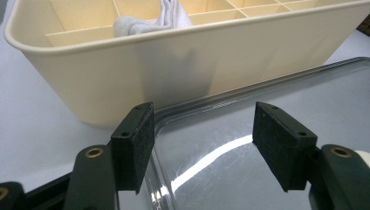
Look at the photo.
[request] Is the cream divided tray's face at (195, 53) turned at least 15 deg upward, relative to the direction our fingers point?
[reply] Nope.
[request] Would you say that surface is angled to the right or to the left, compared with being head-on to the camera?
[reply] To the right.
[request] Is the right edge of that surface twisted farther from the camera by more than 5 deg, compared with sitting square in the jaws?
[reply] Yep.
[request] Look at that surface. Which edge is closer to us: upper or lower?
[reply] The upper edge.
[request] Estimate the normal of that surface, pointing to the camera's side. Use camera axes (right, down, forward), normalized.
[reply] [0.37, 0.77, -0.52]
